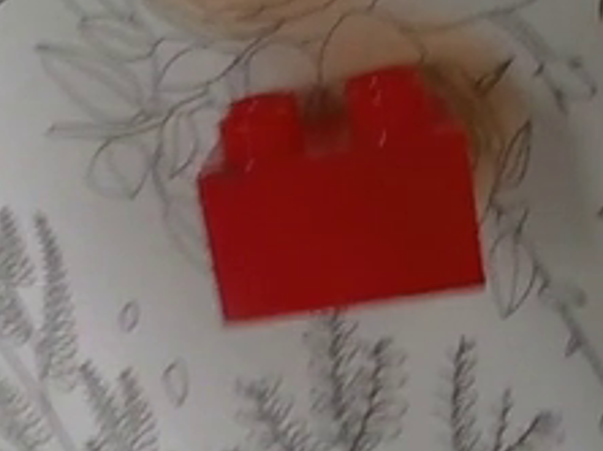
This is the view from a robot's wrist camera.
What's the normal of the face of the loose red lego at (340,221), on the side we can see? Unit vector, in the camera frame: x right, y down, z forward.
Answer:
x=-0.05, y=0.22, z=-0.97
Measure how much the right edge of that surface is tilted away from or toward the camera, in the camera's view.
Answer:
toward by 1 degree
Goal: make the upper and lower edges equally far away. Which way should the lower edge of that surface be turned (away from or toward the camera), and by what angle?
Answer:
turn it toward the camera by 13 degrees
